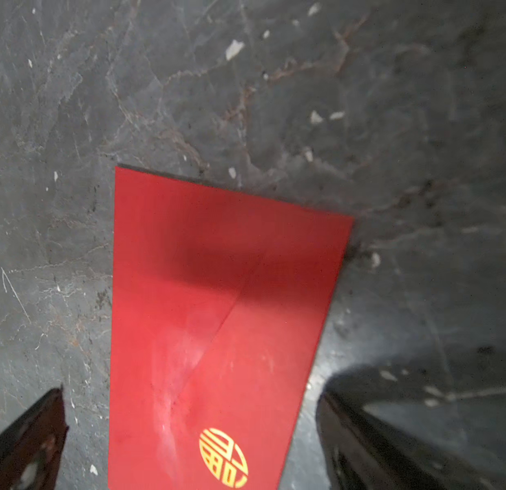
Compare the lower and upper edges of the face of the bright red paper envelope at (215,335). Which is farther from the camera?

Lower

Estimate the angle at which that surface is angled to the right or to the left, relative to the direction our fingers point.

Left by 39°

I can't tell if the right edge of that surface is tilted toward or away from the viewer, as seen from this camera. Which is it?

Toward

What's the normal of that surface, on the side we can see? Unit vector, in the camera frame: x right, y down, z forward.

x=-0.42, y=0.17, z=-0.89

